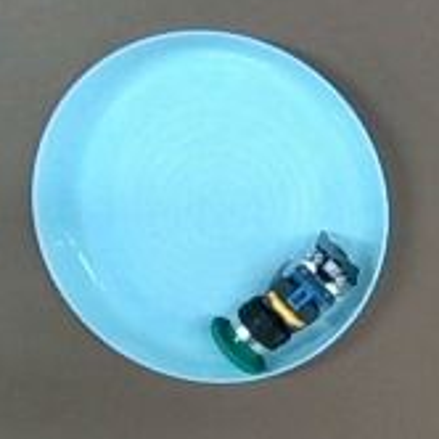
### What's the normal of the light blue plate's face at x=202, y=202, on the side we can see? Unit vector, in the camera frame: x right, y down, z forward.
x=-0.24, y=0.17, z=-0.96

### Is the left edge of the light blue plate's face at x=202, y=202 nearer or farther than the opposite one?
Farther

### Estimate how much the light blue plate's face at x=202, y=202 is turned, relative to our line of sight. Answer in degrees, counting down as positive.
9

